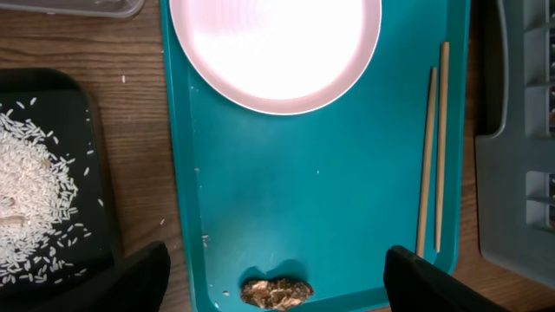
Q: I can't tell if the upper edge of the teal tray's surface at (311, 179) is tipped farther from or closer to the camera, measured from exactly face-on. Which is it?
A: closer
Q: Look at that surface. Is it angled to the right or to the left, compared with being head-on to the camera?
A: right
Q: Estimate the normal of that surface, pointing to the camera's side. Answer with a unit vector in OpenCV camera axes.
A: x=0.23, y=0.13, z=-0.96
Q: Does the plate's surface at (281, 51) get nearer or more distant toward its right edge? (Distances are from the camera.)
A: more distant
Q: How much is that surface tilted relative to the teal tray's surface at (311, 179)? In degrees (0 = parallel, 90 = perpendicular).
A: 0 degrees
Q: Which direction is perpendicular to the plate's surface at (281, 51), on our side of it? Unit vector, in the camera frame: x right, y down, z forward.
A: x=0.24, y=0.12, z=-0.96
